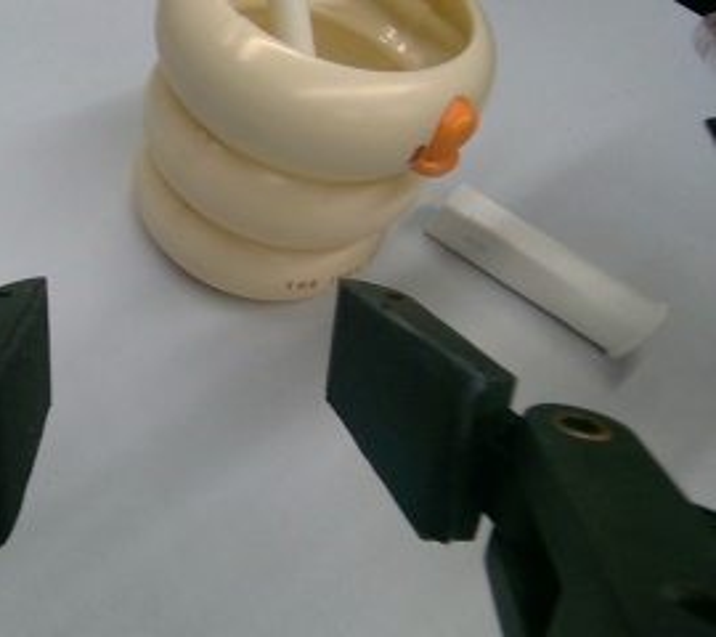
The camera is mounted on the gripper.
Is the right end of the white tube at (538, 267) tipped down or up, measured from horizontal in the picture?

Down.

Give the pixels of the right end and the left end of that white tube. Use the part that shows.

(646, 338) and (445, 205)

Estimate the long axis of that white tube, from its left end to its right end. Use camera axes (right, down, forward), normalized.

(0.77, 0.63, -0.07)

